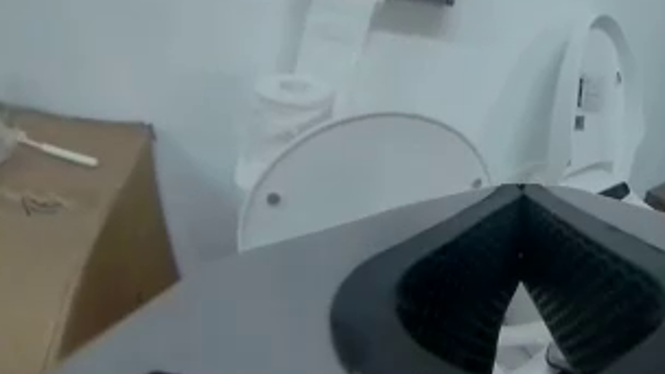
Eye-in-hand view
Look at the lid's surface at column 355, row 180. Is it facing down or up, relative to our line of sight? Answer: down
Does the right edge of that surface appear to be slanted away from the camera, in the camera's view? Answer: yes
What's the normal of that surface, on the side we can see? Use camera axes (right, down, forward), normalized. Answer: x=0.14, y=0.44, z=-0.89
